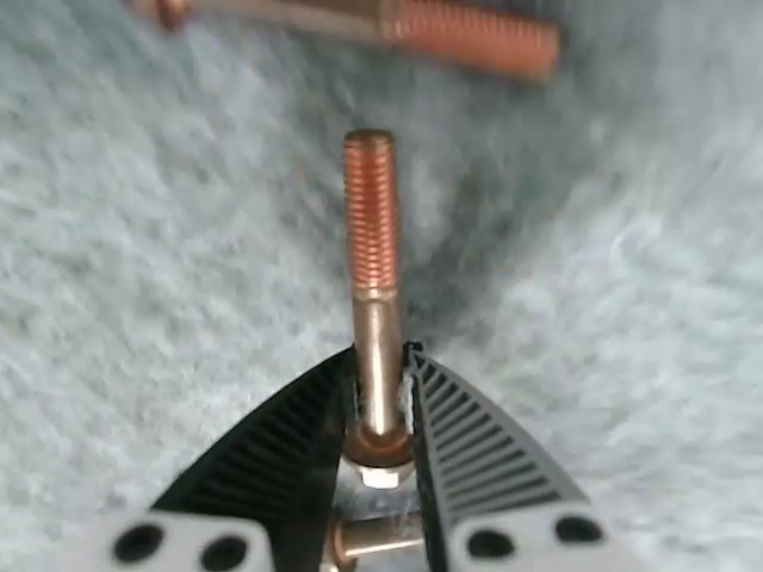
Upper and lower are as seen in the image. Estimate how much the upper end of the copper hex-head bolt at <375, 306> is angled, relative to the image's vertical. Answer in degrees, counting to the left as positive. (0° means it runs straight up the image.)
2
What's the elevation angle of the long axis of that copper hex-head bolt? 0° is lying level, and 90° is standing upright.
7 degrees
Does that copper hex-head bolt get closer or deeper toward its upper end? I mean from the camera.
Closer
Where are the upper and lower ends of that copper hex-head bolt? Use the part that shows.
<369, 130> and <382, 488>
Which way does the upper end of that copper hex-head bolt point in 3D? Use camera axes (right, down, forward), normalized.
x=-0.03, y=-0.93, z=-0.37
